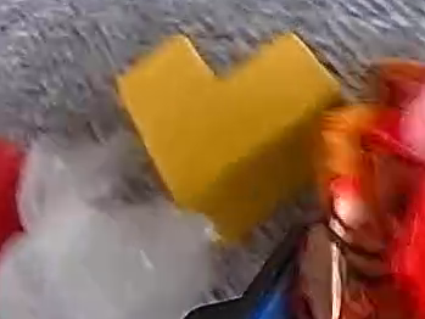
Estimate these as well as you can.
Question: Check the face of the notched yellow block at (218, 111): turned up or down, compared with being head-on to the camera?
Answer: up

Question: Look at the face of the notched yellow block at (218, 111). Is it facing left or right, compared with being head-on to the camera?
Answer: left

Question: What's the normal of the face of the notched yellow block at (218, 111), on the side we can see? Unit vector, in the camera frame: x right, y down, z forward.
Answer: x=-0.43, y=-0.48, z=-0.76

